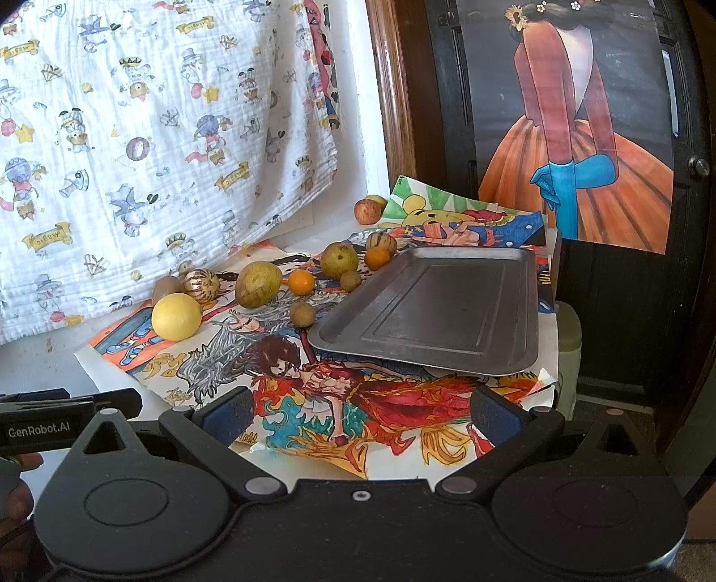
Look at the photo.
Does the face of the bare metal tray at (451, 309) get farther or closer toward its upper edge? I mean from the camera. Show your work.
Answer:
Normal (right, down, forward): x=-0.15, y=-0.91, z=-0.38
Result: Farther
